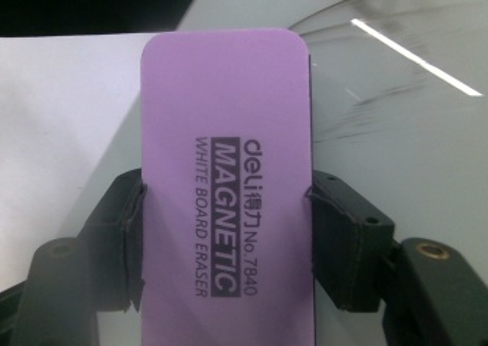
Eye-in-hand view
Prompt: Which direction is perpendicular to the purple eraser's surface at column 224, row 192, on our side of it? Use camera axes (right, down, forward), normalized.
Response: [0.06, -0.02, -1.00]

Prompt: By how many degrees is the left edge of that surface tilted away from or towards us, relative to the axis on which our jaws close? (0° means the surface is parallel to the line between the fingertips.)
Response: 6 degrees away.

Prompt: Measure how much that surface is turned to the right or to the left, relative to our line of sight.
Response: 0 degrees.

